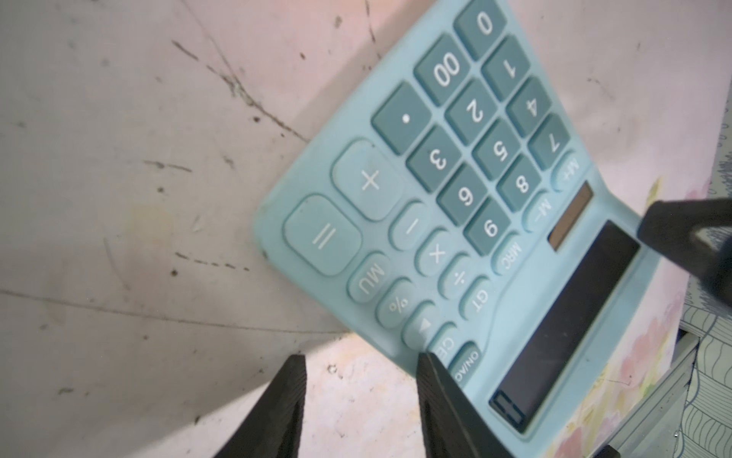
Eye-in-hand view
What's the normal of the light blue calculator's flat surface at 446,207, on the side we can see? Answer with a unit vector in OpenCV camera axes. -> [0.33, 0.15, -0.93]
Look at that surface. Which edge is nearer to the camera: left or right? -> Left.
